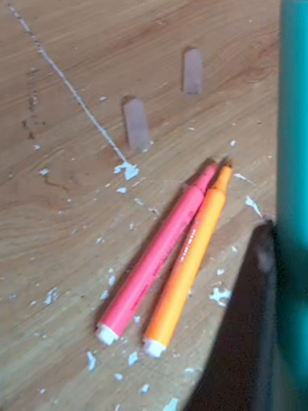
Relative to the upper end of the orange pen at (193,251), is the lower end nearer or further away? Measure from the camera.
nearer

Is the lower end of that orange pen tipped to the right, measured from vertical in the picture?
no

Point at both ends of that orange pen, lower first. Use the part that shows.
(149,355) and (229,164)

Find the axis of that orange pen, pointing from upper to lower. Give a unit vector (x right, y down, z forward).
[-0.44, 0.85, -0.27]

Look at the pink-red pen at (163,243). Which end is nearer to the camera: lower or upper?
lower

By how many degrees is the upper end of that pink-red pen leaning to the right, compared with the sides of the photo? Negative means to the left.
32

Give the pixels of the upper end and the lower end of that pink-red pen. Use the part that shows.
(214,163) and (101,341)

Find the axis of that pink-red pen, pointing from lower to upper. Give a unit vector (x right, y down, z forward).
[0.57, -0.78, 0.25]

